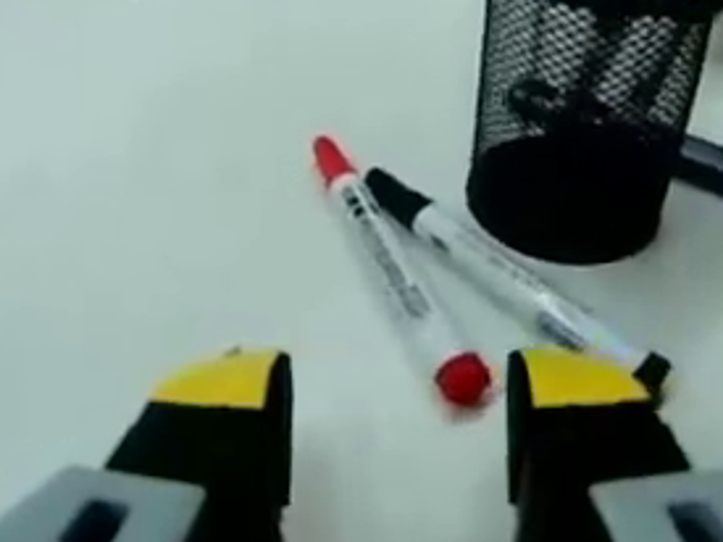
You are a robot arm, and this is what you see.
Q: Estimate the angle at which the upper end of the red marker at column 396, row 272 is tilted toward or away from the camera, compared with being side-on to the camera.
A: away by 42°
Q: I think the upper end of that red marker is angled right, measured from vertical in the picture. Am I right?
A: no
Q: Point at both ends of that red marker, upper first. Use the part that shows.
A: column 319, row 136 and column 477, row 405
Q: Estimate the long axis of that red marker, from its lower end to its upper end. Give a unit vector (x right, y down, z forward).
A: x=-0.34, y=-0.68, z=0.65
